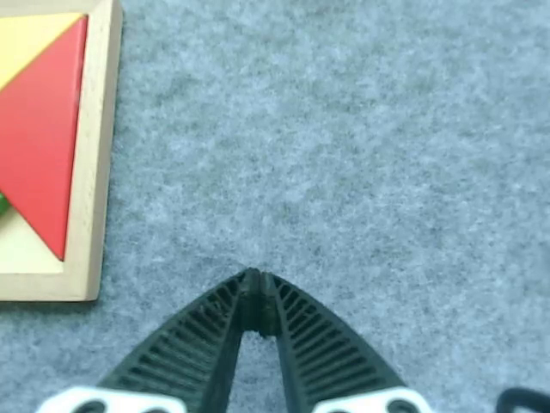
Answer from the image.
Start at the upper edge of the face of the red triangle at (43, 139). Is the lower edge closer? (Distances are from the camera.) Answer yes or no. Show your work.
Normal (right, down, forward): [-0.08, -0.18, -0.98]
Result: Yes.
